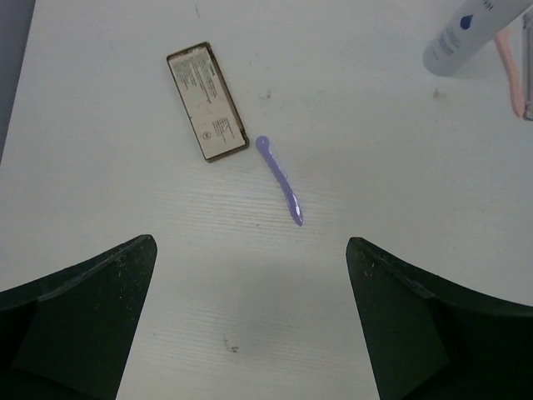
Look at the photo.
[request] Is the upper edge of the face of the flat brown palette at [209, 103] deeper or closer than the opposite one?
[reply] Deeper
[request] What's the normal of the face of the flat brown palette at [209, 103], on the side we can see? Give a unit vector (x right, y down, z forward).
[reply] (0.00, -0.13, -0.99)
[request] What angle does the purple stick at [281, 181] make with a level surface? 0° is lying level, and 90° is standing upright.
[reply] 0 deg
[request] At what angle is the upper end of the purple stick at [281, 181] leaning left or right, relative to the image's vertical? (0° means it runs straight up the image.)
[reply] Left by 28 deg
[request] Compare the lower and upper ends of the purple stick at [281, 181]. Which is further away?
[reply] The upper end
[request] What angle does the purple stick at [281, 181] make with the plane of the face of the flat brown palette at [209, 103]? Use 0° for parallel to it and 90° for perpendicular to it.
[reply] 0 deg
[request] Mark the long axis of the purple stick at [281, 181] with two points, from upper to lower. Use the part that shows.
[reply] [258, 137] and [304, 224]
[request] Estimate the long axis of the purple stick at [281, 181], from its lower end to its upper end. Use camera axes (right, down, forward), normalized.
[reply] (-0.45, -0.88, 0.11)
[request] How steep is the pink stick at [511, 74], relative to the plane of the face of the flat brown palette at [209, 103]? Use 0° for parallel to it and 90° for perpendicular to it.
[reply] 0 deg
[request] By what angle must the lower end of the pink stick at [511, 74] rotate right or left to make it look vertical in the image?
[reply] Turn it left by 13 deg
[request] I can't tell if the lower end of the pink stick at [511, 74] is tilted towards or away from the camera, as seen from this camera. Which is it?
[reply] Towards the camera
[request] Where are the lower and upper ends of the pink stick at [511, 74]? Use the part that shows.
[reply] [521, 117] and [501, 30]
